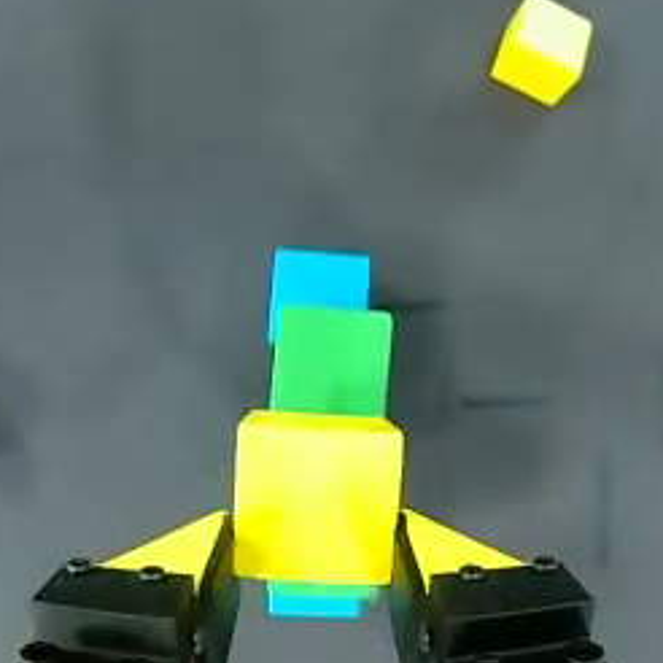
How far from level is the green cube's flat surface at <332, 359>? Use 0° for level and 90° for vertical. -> 1 degree.
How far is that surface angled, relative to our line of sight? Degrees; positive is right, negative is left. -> 3
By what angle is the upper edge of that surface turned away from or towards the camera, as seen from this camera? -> 1 degree away.
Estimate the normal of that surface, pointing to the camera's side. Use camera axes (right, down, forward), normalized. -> (0.04, -0.06, -1.00)
